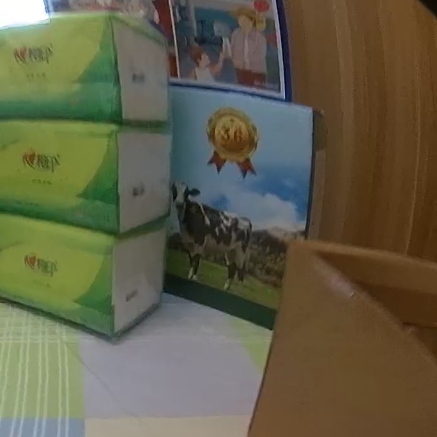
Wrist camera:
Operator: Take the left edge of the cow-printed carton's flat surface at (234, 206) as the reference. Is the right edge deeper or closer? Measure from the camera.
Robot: Closer
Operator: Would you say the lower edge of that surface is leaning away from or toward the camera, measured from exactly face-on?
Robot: Away from the camera
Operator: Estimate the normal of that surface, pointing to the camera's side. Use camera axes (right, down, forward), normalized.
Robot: (-0.30, 0.16, -0.94)
